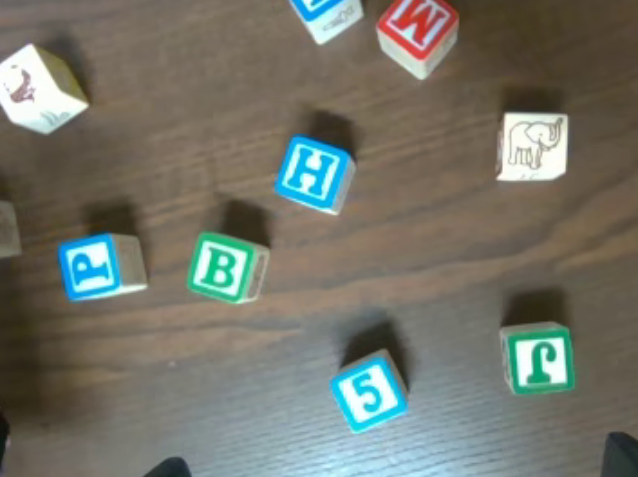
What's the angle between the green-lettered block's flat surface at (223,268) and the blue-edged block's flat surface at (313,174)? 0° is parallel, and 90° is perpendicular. 1°
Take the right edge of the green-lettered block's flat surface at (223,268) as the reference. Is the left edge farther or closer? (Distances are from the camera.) farther
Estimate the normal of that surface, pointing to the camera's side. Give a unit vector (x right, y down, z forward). x=-0.18, y=-0.05, z=-0.98
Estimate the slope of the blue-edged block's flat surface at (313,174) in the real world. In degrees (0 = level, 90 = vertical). 1°
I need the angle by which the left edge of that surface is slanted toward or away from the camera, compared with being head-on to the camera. 12° away from the camera
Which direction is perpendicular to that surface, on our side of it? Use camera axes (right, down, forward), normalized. x=-0.19, y=-0.06, z=-0.98
